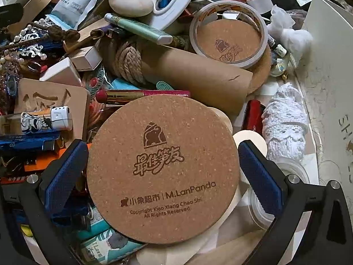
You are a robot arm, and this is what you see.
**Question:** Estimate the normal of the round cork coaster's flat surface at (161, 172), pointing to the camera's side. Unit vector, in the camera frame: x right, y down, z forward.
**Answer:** (-0.06, -0.26, -0.96)

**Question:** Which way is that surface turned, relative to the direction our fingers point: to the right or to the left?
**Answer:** Left.

